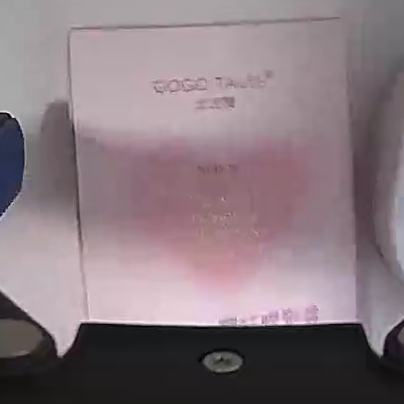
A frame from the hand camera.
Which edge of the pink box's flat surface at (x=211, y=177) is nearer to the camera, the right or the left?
the left edge
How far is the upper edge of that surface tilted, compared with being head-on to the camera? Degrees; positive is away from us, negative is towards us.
-8
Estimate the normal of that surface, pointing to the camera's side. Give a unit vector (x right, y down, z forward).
[0.17, 0.16, -0.97]
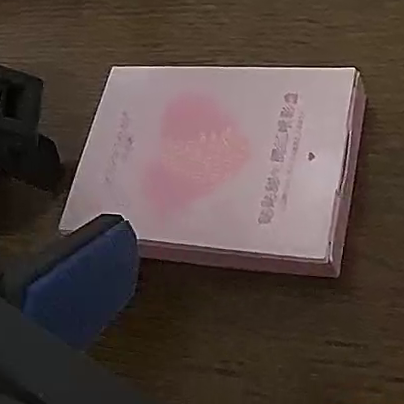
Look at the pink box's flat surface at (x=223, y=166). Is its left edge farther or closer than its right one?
farther
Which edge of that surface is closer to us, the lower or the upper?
the lower edge
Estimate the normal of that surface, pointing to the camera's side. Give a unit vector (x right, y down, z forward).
[-0.37, -0.40, -0.84]
